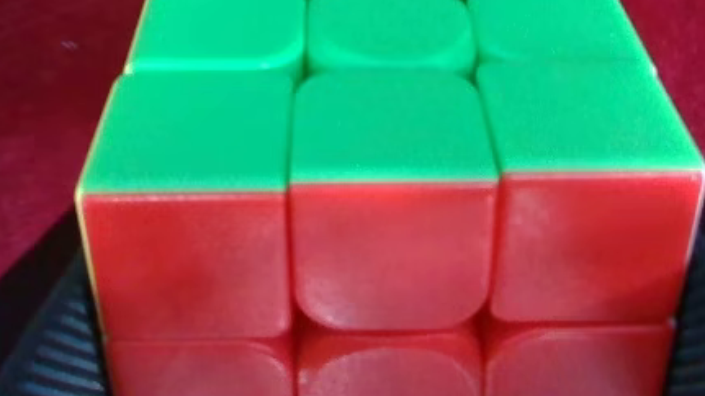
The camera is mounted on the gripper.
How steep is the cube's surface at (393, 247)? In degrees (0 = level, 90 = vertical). 13°
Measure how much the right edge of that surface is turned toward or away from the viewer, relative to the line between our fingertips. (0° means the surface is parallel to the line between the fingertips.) 3° away from the viewer
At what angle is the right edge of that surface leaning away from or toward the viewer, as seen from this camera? 8° away from the viewer
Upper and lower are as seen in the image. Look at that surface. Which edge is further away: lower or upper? the lower edge
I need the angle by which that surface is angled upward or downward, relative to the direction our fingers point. 5° downward
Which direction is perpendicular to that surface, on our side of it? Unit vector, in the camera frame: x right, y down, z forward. (0.07, 0.63, -0.78)
